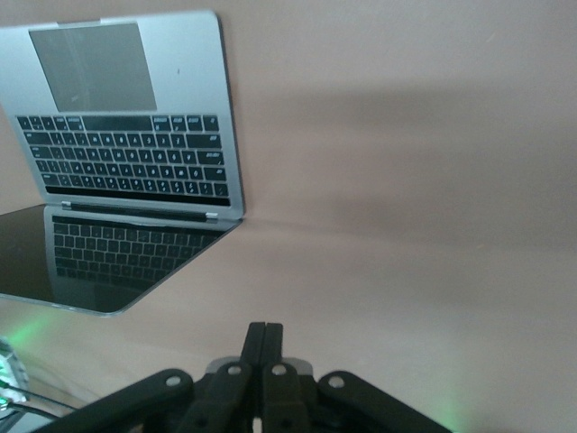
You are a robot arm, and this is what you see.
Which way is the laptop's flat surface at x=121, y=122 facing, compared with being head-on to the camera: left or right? Left
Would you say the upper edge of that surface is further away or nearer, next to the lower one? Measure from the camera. Nearer
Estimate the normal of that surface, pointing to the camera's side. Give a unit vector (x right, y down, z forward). (-0.27, 0.46, -0.85)
